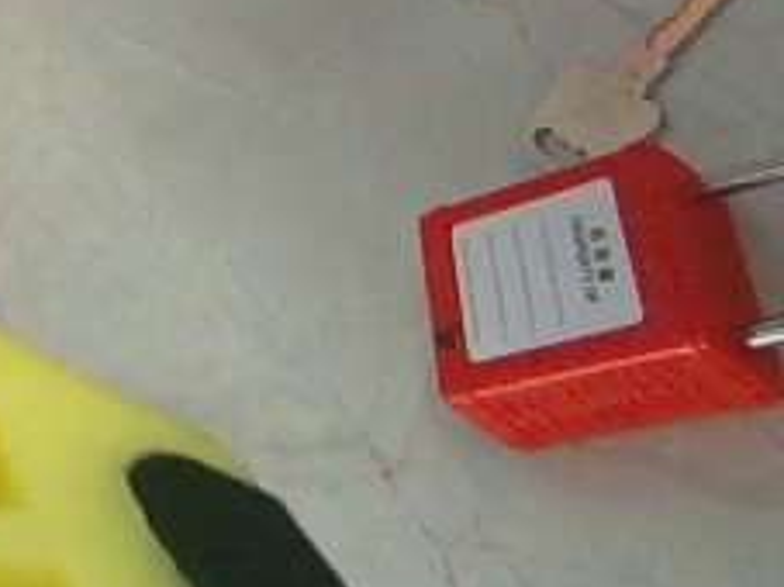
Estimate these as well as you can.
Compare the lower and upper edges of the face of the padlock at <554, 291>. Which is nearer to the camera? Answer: Lower
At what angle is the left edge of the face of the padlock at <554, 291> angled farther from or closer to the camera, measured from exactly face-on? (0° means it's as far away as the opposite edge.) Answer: Farther by 35°
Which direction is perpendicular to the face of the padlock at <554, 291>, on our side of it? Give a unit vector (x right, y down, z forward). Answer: x=-0.58, y=-0.40, z=-0.71
